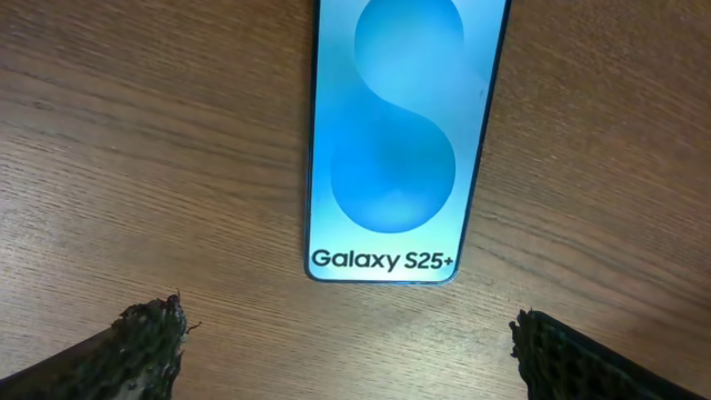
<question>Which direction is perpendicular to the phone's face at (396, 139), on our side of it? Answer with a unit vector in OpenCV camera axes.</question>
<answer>[0.09, 0.31, -0.95]</answer>
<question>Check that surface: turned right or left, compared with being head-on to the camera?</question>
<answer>right</answer>
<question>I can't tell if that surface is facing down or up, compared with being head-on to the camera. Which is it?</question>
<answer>down</answer>
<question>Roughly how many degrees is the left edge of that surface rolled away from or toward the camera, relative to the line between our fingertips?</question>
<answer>toward by 5 degrees</answer>
